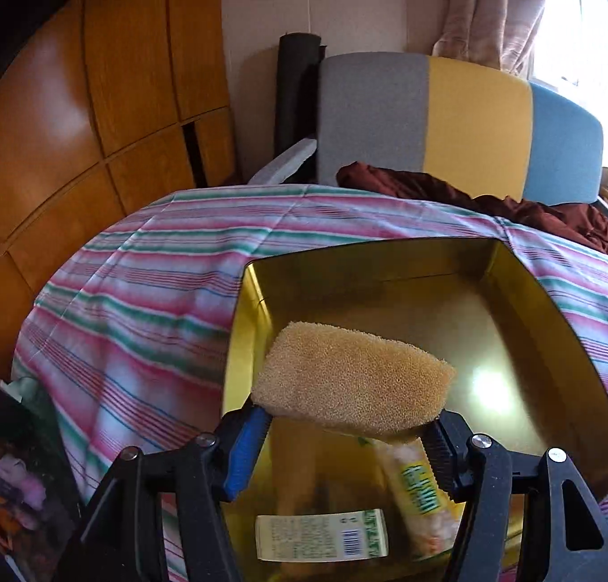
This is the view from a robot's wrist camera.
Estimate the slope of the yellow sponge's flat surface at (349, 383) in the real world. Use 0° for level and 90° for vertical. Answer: 14°
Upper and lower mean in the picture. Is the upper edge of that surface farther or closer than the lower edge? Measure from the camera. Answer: farther
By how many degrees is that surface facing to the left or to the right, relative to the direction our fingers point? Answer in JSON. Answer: {"direction": "left", "degrees": 5}
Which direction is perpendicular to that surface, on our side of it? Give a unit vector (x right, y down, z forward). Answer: x=-0.17, y=-0.53, z=-0.83
